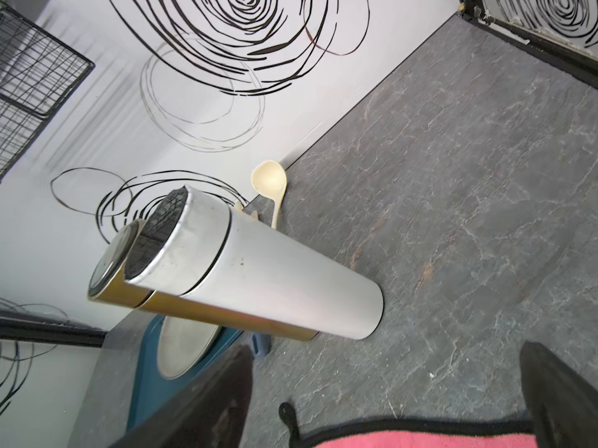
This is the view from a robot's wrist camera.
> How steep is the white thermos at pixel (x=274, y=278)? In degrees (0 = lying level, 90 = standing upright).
89°
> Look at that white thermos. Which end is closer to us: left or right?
the left end
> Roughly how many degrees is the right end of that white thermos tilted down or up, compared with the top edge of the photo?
21° down
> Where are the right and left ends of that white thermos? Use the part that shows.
(x=380, y=319) and (x=141, y=228)
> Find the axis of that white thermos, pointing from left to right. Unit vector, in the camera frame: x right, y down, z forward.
[0.71, 0.43, 0.56]
